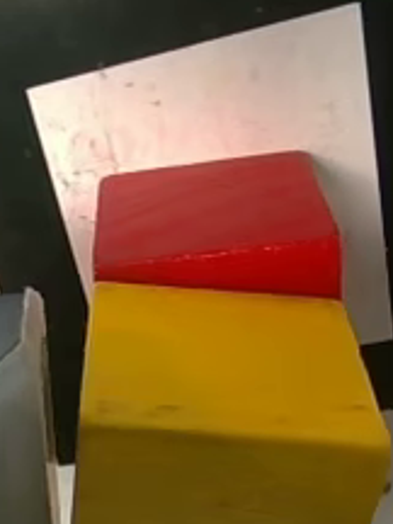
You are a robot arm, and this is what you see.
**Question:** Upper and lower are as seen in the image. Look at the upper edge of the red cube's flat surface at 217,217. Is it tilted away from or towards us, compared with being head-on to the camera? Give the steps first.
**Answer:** Normal (right, down, forward): x=-0.10, y=-0.89, z=-0.45
Result: away

